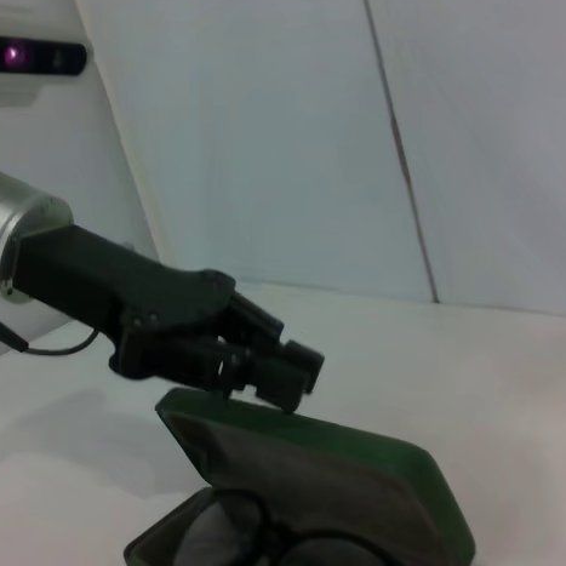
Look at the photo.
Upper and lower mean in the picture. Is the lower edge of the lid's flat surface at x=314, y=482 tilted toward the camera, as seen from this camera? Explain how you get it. Normal (right, down, forward): x=-0.56, y=0.60, z=-0.57
Result: no
